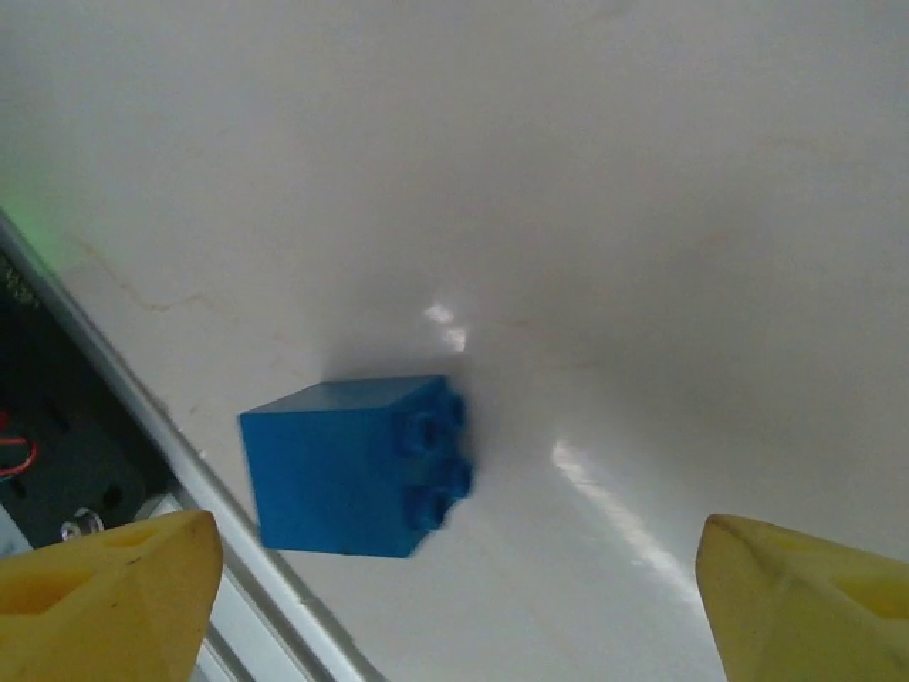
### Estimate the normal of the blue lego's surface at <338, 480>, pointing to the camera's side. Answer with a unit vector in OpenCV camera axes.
[-0.34, 0.18, -0.92]

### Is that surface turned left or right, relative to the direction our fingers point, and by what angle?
21 deg left

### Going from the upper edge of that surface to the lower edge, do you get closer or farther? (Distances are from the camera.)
farther

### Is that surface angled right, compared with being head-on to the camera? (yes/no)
no

